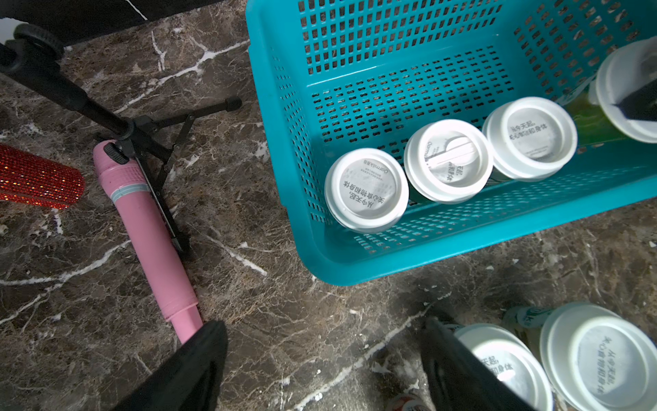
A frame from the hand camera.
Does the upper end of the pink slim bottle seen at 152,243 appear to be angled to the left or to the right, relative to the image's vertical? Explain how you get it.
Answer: Ends: upper 108,140; lower 192,337
Result: Left.
